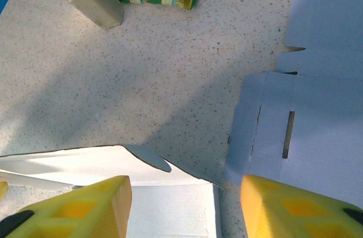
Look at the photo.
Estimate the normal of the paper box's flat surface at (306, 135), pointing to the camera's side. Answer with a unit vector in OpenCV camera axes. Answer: [-0.37, -0.13, -0.92]
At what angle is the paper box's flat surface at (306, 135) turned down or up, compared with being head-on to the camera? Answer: 4 degrees up
